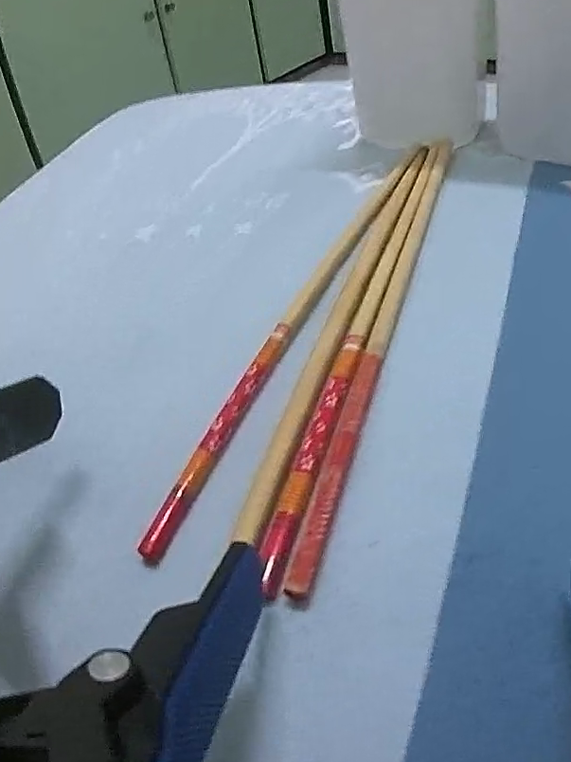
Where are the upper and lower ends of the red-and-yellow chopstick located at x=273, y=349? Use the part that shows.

x=417, y=147 and x=145, y=560

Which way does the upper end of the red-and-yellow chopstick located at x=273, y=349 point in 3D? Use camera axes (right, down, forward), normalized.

x=0.43, y=-0.71, z=0.56

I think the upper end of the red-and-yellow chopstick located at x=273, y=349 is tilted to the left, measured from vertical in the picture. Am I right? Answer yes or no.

No.

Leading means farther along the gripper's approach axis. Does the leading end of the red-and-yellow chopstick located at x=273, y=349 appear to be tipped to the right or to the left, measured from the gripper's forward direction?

To the right.

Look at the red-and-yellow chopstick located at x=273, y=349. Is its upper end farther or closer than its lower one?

Farther.

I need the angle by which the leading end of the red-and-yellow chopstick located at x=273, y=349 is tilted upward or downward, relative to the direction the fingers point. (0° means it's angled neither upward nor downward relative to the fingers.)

36° upward.

